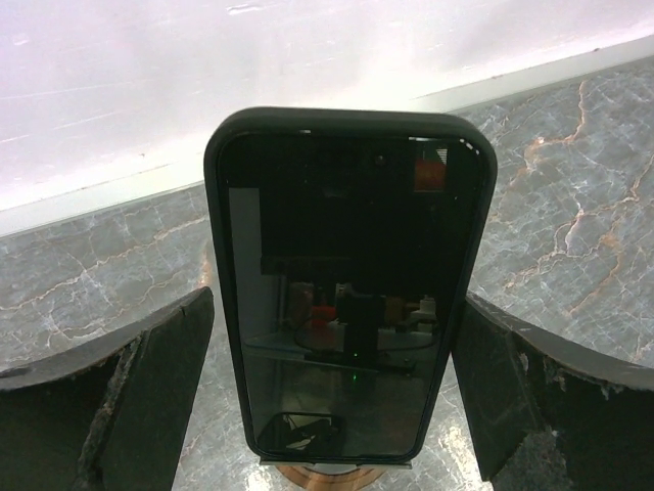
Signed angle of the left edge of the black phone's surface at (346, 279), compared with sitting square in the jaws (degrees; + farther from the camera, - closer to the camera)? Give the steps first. Normal (right, down, forward): (-0.02, 0.54, -0.84)
Line between the fingertips: (1.00, -0.01, -0.02)
Result: 0
